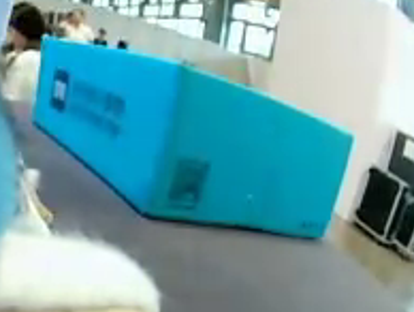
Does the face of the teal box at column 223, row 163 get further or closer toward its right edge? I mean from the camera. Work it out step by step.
Normal (right, down, forward): (0.59, 0.31, -0.74)
Result: further
